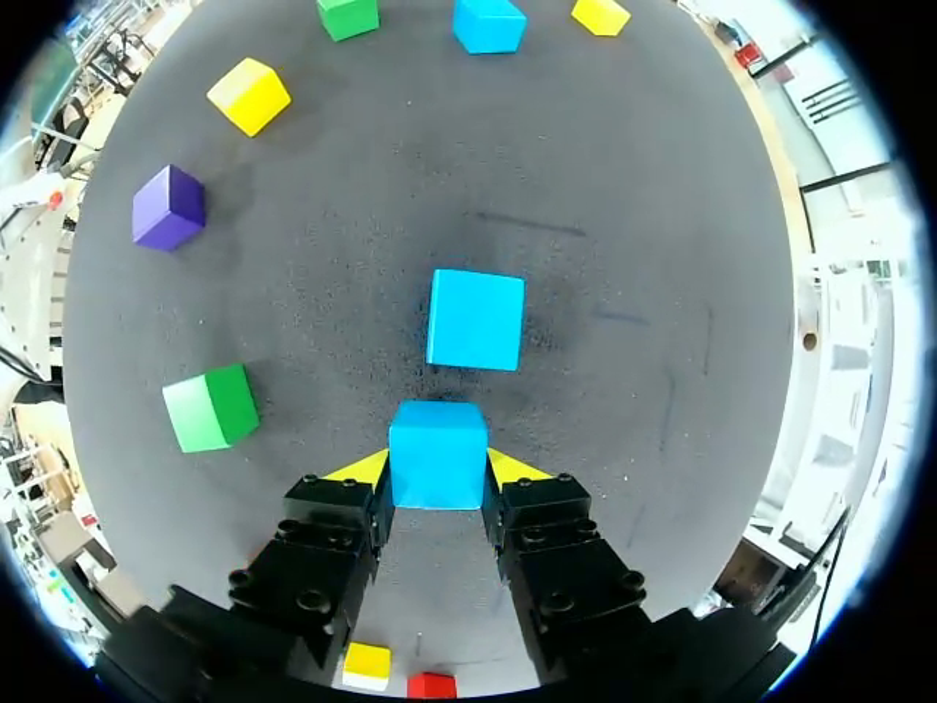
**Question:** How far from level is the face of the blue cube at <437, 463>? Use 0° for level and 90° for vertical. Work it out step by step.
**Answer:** Normal (right, down, forward): x=0.13, y=0.06, z=-0.99
Up: x=0.14, y=0.07, z=-0.99
Result: 1 deg

